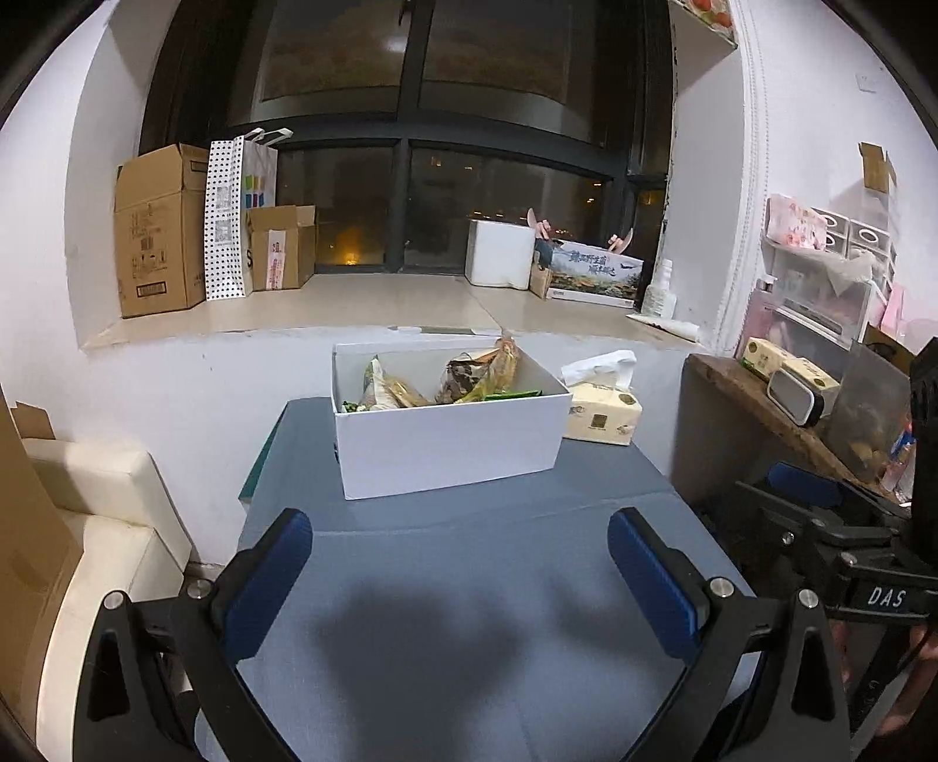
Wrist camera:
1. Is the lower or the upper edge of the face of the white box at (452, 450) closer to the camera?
the upper edge
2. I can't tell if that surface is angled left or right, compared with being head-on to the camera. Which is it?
right
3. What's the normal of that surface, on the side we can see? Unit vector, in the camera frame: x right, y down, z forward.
[0.34, 0.45, -0.83]
